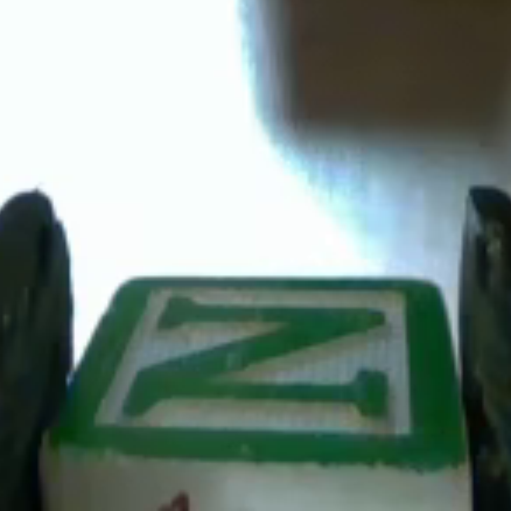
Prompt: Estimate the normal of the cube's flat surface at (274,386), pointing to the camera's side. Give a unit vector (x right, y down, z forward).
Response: [-0.02, -0.88, -0.48]

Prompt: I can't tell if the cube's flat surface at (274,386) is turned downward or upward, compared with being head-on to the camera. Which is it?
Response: up

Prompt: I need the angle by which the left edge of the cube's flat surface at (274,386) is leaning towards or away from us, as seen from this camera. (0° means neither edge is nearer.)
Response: 2 deg away

